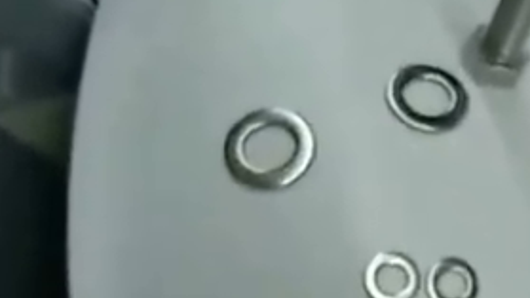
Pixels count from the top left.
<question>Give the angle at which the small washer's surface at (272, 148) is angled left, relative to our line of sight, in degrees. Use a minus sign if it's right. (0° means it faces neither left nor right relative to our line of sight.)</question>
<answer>9</answer>
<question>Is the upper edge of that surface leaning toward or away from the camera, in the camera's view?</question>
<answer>Away</answer>
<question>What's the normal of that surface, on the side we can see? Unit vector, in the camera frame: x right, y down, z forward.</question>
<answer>[-0.15, -0.51, -0.85]</answer>
